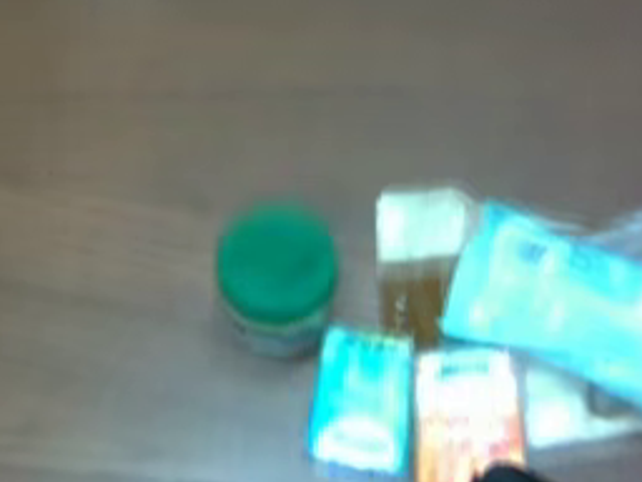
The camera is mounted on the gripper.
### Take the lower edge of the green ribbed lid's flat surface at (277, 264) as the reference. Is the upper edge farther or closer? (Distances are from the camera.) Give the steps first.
Normal (right, down, forward): x=0.03, y=-0.37, z=-0.93
Result: farther

